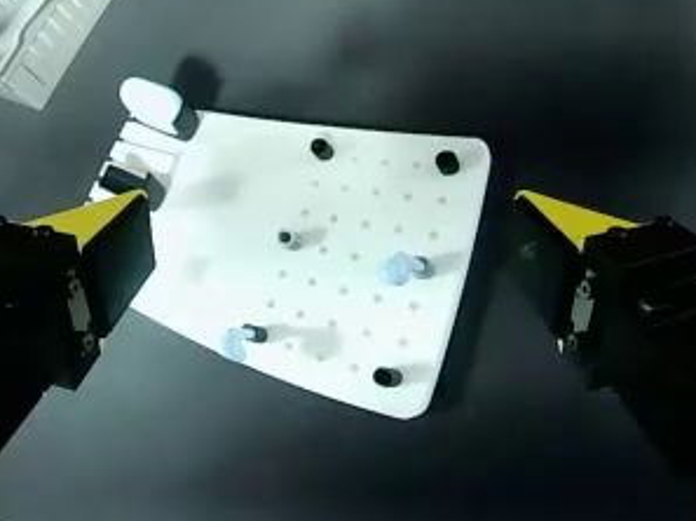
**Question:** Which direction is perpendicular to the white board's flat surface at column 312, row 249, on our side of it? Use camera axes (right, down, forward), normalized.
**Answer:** x=-0.37, y=-0.25, z=-0.89

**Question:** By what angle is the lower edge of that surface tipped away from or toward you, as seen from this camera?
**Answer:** 18° toward

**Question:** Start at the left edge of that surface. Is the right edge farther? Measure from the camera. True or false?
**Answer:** false

